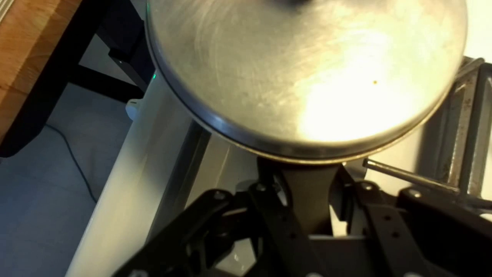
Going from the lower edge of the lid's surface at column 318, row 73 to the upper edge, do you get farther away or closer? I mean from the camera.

Farther away.

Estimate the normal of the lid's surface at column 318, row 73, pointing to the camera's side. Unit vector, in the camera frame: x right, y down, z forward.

(0.03, -0.12, -0.99)

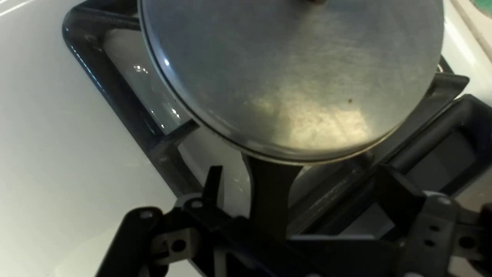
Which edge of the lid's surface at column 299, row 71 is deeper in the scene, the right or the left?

The right edge.

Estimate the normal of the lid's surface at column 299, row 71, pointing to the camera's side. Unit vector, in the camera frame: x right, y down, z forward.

(0.16, -0.02, -0.99)

